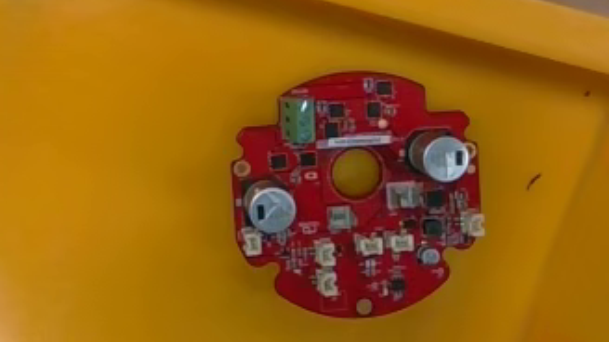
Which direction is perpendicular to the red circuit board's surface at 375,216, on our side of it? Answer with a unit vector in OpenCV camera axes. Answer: (0.21, 0.16, -0.96)
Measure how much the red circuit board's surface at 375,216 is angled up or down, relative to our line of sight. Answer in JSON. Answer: {"direction": "down", "degrees": 13}
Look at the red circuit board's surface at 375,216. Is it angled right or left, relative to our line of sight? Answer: Right
